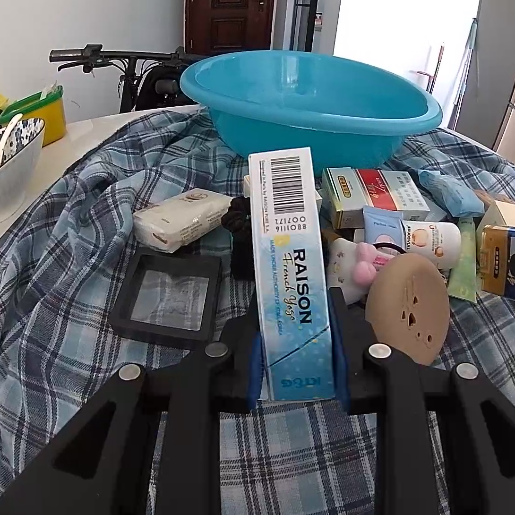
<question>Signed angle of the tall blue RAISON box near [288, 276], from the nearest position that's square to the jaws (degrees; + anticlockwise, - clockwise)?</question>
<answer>6</answer>
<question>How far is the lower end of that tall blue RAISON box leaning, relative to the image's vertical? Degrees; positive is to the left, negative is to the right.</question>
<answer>-5</answer>
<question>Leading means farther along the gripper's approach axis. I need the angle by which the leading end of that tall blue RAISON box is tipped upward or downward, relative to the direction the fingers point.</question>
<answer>up by 64 degrees</answer>
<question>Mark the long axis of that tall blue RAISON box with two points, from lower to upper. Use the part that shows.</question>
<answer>[300, 402] and [278, 149]</answer>
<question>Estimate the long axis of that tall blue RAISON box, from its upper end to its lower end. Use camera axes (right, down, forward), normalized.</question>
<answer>(0.07, 0.99, -0.07)</answer>
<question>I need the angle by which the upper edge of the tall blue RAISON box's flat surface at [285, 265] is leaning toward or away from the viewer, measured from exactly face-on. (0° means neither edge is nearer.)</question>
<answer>away by 2 degrees</answer>
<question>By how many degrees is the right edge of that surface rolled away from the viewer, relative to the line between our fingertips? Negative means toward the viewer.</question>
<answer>-2</answer>
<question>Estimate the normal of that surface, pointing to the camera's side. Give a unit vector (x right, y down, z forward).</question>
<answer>(-0.15, -0.07, -0.99)</answer>
